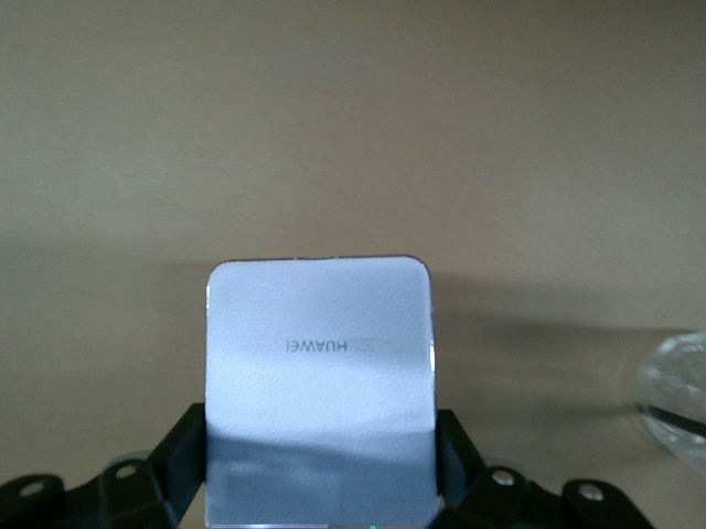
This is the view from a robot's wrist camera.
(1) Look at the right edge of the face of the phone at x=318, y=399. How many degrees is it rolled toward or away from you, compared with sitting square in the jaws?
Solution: 2° toward
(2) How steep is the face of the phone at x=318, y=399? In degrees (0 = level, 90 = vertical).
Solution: 11°
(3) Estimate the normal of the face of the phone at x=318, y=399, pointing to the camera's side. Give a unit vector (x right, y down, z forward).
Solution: (-0.04, -0.12, -0.99)
